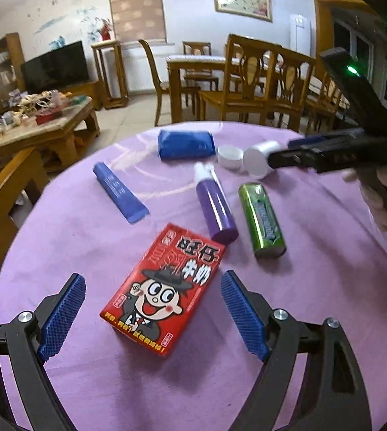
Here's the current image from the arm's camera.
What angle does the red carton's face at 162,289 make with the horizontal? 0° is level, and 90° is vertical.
3 degrees
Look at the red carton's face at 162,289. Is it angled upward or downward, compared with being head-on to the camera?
upward
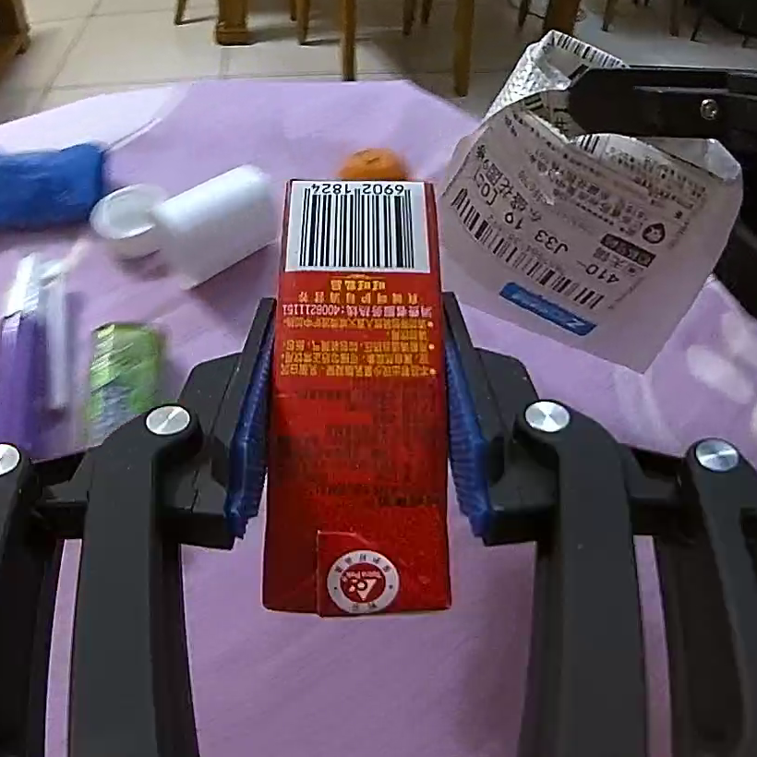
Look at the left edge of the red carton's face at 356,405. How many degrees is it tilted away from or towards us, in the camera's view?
0 degrees
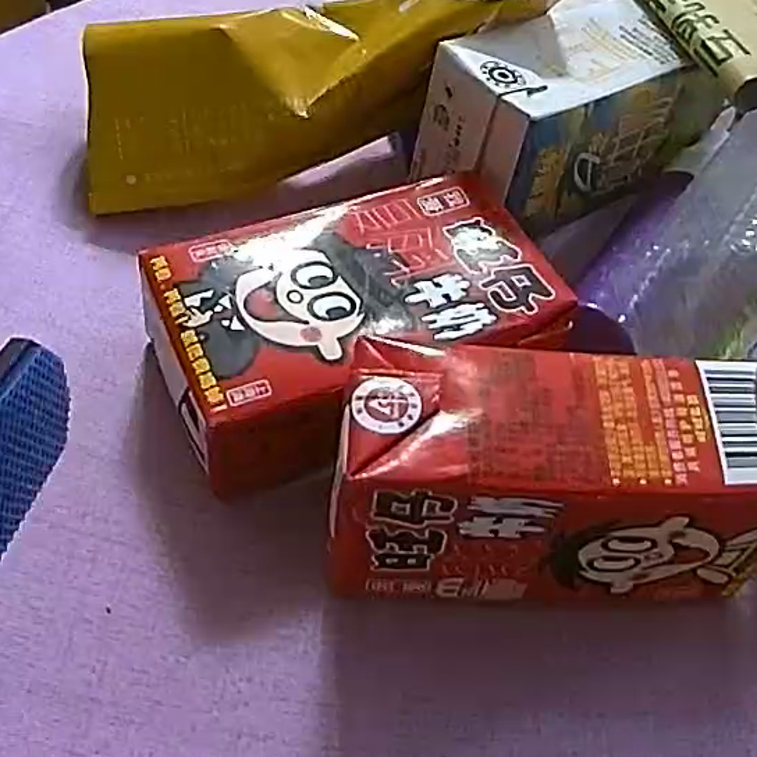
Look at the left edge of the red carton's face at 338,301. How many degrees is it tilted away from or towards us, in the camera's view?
5 degrees towards us
